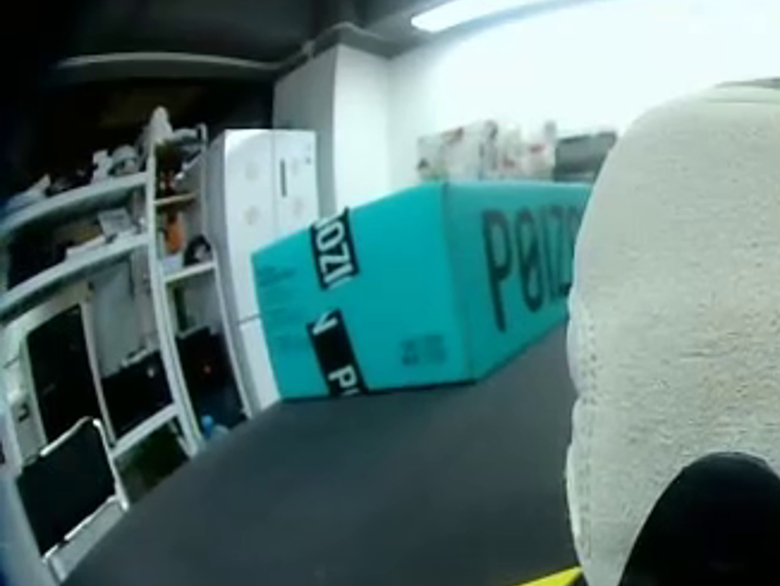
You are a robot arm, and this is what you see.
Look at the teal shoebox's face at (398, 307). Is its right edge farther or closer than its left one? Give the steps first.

Normal (right, down, forward): (-0.62, 0.20, -0.76)
Result: closer

